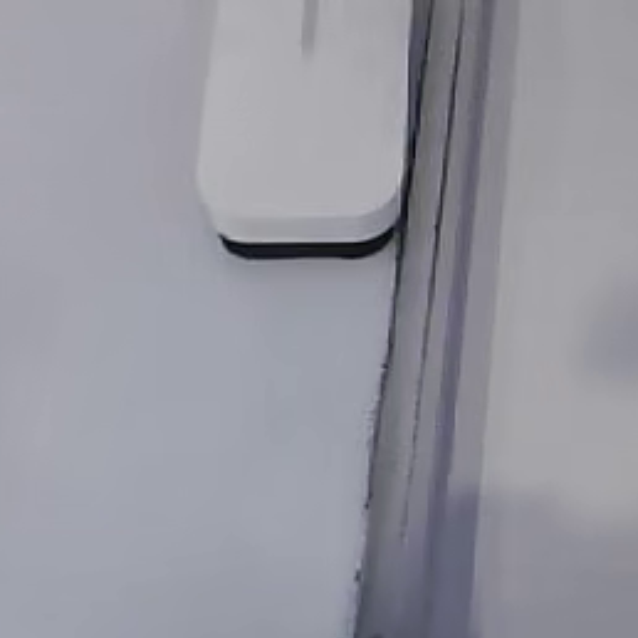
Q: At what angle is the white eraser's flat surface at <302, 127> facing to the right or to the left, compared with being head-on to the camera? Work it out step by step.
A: Normal (right, down, forward): [-0.10, -0.56, -0.82]
Result: left by 8 degrees
